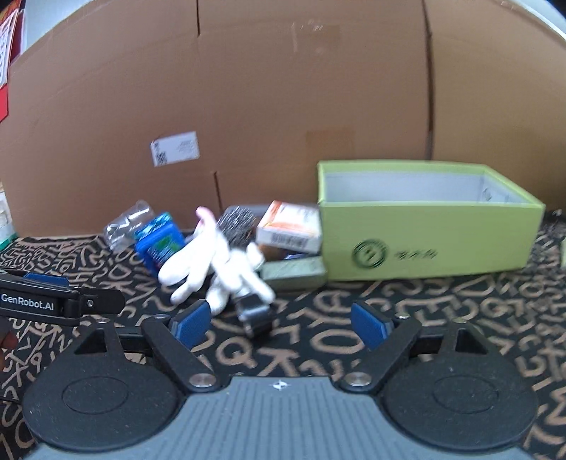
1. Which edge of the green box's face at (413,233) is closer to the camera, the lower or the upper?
The upper edge.
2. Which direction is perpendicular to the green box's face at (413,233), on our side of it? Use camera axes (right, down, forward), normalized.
[-0.13, 0.48, -0.87]
